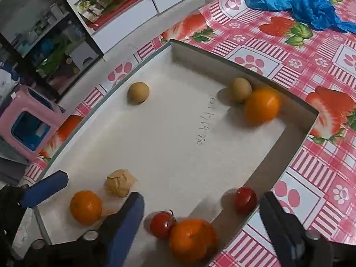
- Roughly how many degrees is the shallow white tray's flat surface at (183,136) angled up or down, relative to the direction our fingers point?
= Up by 40°
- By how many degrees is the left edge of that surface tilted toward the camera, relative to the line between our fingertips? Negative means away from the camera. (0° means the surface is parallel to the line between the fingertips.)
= -12
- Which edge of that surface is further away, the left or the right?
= Left
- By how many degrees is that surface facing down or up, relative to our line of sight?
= Up by 28°
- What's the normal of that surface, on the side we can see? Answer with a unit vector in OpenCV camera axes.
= [-0.30, -0.46, -0.84]
